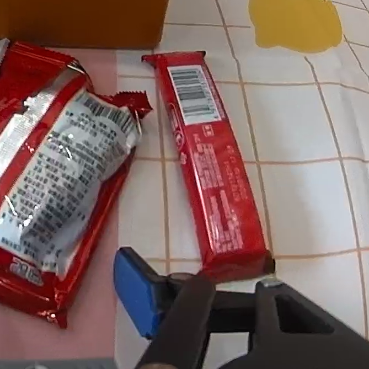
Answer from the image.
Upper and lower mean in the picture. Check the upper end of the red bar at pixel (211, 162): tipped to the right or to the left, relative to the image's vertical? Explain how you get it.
Ends: upper (175, 45); lower (237, 281)
Result: left
